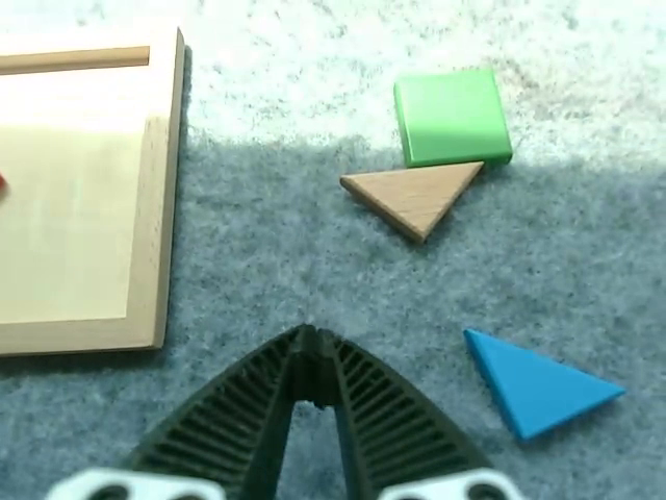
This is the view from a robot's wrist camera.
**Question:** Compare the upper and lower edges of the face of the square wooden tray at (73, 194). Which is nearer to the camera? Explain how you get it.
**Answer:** Normal (right, down, forward): (-0.06, -0.29, -0.95)
Result: Lower.

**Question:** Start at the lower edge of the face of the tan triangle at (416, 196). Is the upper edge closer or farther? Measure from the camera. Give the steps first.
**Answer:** Normal (right, down, forward): (-0.04, -0.30, -0.95)
Result: Farther.

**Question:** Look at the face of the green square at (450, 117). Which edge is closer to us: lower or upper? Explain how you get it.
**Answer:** Normal (right, down, forward): (-0.06, -0.29, -0.95)
Result: Lower.

